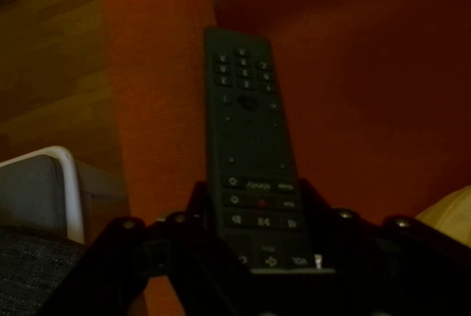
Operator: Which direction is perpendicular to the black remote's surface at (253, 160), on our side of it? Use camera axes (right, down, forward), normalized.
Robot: [0.24, -0.52, -0.82]
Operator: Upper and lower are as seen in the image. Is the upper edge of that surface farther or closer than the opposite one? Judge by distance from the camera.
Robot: Farther.
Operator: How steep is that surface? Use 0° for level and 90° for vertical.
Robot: 28 deg.
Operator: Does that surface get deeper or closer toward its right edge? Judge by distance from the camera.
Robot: Deeper.
